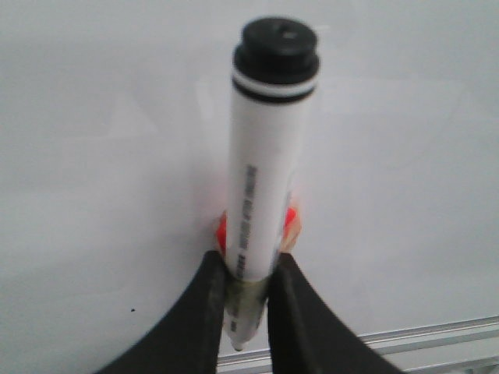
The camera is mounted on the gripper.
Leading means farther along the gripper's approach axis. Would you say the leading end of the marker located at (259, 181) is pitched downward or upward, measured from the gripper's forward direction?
Down

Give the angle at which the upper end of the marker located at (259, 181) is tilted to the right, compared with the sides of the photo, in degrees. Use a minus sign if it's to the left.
7

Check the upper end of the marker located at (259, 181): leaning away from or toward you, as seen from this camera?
Toward

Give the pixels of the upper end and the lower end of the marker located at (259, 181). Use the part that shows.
(278, 17) and (240, 349)

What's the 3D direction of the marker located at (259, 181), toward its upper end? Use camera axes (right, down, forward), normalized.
[0.06, -0.71, -0.70]

